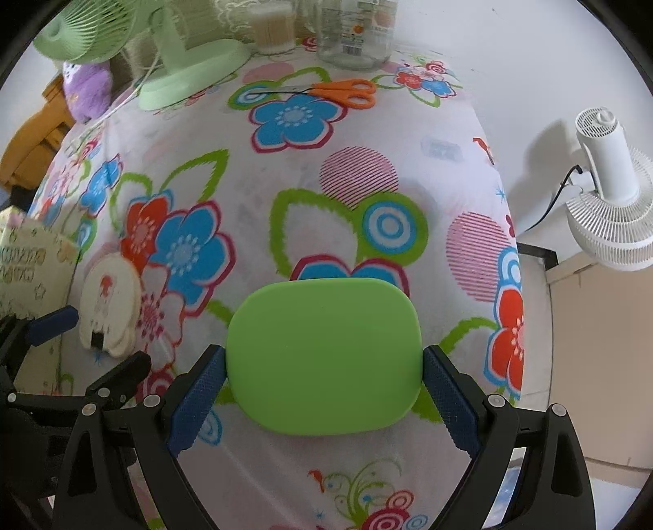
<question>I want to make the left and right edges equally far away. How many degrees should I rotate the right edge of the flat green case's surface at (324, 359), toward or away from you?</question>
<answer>turn it away from me by 1°</answer>
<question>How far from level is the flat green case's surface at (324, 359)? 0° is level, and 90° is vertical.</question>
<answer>3°</answer>
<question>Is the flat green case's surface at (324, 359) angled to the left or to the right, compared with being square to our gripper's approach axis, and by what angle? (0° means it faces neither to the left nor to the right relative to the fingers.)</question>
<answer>to the left by 1°</answer>
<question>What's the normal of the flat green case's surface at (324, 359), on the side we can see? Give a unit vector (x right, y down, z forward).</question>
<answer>[0.00, -0.28, -0.96]</answer>
